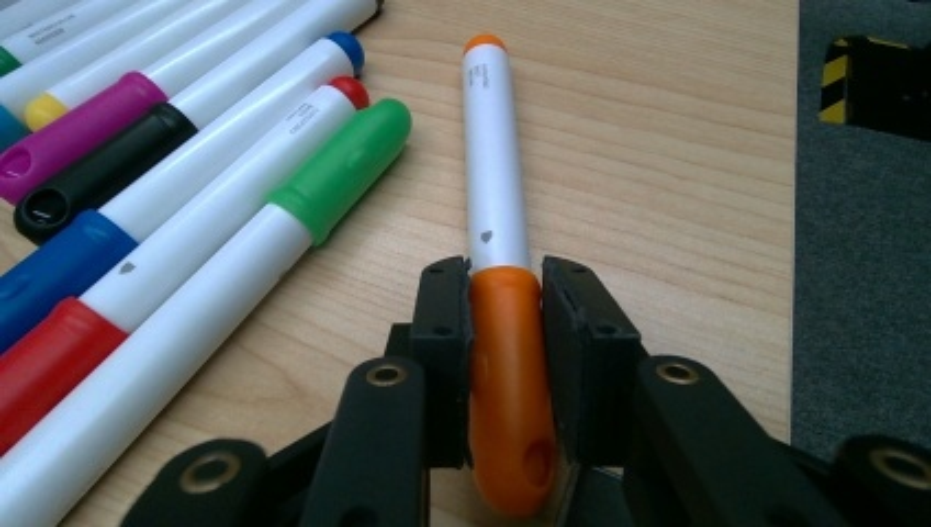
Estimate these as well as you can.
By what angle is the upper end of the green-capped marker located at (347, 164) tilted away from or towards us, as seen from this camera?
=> away from us by 29 degrees
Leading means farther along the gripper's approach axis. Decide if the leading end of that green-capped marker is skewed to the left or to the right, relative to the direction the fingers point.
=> to the right
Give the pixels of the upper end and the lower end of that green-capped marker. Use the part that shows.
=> (402, 104) and (292, 225)
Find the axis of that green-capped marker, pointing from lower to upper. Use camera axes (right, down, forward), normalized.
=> [0.49, -0.75, 0.45]
